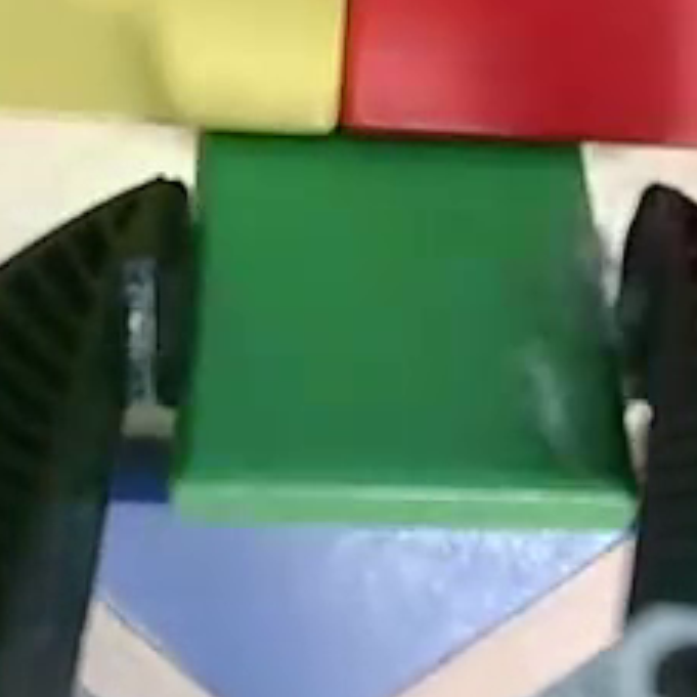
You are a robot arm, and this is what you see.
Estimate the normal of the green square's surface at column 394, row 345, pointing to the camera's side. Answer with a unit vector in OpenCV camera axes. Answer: (0.03, -0.51, -0.86)
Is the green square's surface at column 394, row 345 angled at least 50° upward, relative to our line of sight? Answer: no
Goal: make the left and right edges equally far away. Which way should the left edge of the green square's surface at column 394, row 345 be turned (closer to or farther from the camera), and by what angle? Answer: turn it farther from the camera by 4°
